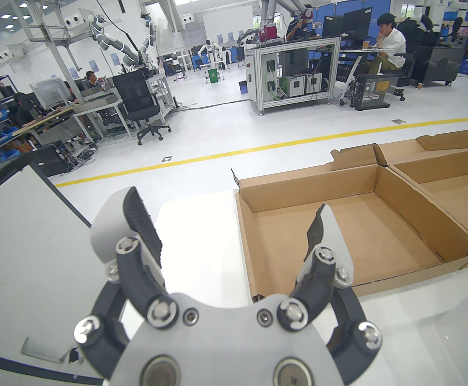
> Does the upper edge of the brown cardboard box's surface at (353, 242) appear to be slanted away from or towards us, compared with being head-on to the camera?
Away
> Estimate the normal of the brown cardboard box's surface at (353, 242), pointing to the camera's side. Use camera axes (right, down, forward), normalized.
(-0.16, -0.77, -0.62)
